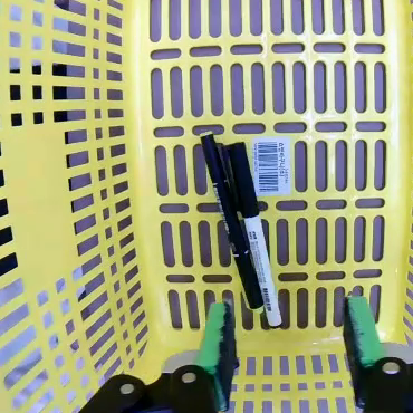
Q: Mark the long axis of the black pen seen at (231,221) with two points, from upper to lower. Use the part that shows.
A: (206,134) and (258,308)
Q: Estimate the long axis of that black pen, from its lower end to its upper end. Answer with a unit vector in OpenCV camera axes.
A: (-0.29, -0.93, -0.20)
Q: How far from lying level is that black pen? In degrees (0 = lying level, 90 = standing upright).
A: 2°
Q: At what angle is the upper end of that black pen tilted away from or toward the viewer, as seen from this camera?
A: 16° toward the viewer
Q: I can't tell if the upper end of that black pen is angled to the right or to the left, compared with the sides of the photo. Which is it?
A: To the left
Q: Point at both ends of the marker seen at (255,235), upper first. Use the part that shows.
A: (234,143) and (276,326)
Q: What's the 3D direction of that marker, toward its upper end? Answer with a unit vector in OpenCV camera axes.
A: (-0.23, -0.96, -0.17)
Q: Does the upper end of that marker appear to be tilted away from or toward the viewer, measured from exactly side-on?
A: Toward the viewer
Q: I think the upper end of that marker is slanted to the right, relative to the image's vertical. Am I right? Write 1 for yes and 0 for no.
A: 0
